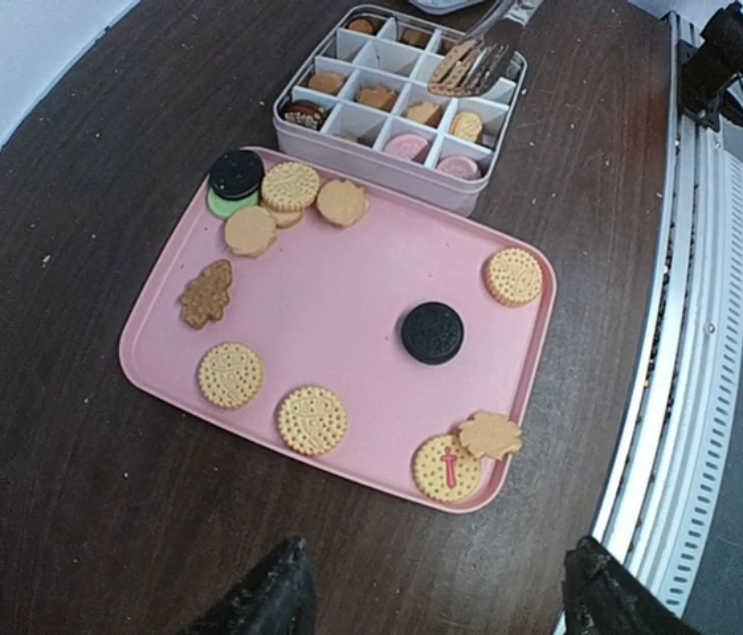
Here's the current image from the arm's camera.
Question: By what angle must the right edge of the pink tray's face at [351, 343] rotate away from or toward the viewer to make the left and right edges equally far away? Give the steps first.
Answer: Normal (right, down, forward): [0.05, -0.29, -0.96]
Result: 0 degrees

